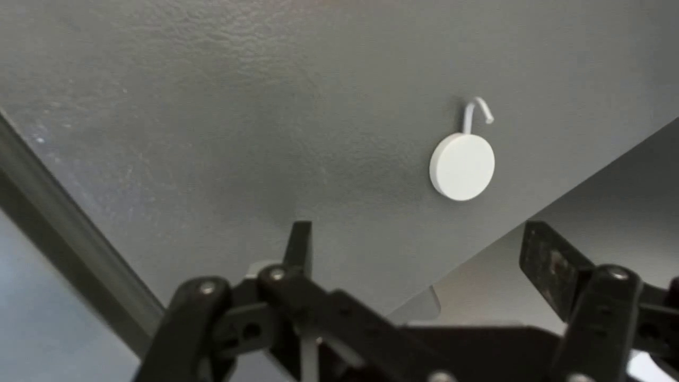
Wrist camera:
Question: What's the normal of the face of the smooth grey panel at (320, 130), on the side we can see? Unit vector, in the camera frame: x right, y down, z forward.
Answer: (0.30, 0.26, -0.92)

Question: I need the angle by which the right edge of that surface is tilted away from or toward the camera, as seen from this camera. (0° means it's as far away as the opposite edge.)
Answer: 15 degrees away

